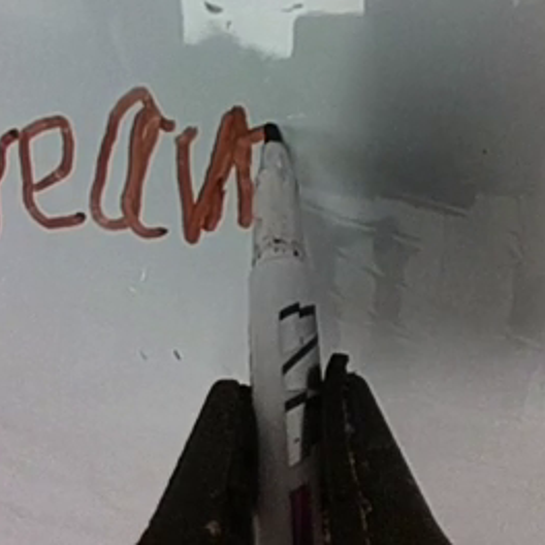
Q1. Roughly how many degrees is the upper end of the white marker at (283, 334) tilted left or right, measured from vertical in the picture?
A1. 1 degree left

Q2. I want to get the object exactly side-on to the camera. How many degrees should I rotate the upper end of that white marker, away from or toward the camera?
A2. Turn it 45 degrees toward the camera

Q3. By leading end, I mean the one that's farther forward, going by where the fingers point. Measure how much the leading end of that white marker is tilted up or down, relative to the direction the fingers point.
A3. 1 degree up

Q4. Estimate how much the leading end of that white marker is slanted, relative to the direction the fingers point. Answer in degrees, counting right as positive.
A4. -1

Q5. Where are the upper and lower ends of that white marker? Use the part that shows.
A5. (279, 124) and (288, 544)

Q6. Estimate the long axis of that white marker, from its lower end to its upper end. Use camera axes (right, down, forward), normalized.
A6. (0.00, -0.71, 0.71)

